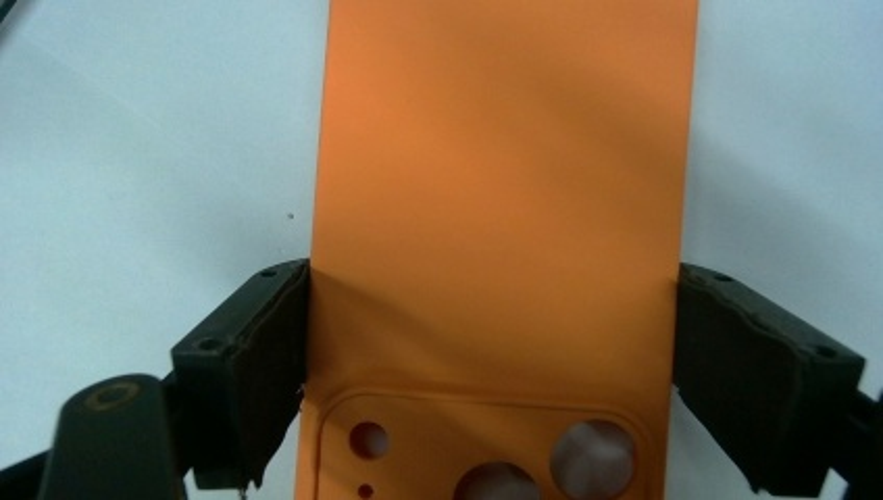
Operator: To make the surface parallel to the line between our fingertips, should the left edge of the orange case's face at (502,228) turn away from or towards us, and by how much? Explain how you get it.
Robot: Normal (right, down, forward): [0.02, 0.01, -1.00]
Line between the fingertips: [1.00, 0.01, 0.01]
Result: Turn it away from us by 1°
